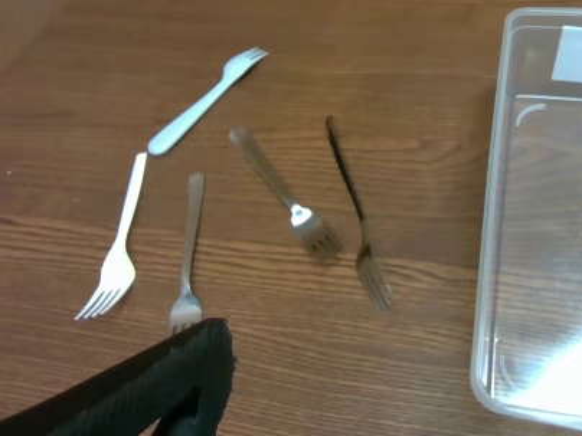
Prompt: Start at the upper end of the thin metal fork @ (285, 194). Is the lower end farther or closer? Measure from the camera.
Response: closer

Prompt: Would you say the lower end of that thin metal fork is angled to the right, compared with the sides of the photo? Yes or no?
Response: yes

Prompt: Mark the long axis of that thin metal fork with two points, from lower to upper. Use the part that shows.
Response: (333, 257) and (234, 129)

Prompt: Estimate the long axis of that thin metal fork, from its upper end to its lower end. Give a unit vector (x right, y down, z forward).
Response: [0.48, 0.66, -0.58]

